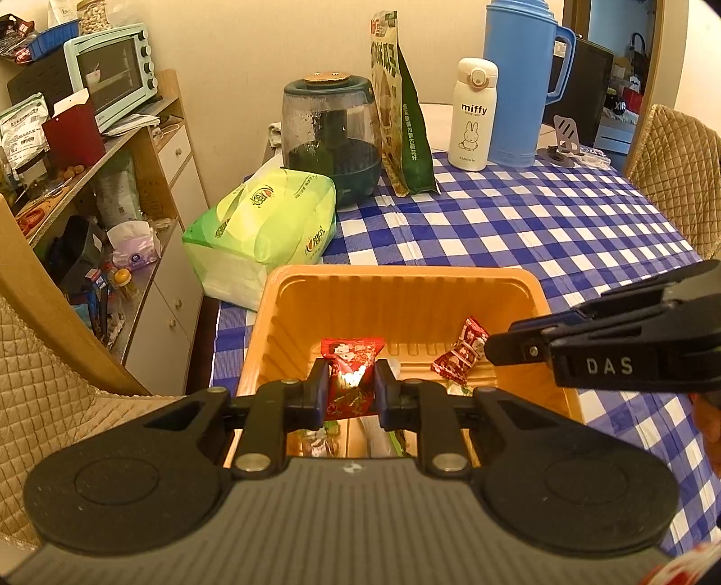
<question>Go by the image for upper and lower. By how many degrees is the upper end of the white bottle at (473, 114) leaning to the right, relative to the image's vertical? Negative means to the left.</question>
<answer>5</answer>
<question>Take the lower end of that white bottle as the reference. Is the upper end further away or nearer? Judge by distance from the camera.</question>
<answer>Nearer</answer>
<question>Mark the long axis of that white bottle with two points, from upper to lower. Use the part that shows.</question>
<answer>(477, 58) and (466, 170)</answer>
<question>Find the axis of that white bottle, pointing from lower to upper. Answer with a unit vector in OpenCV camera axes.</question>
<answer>[-0.05, -0.67, -0.74]</answer>
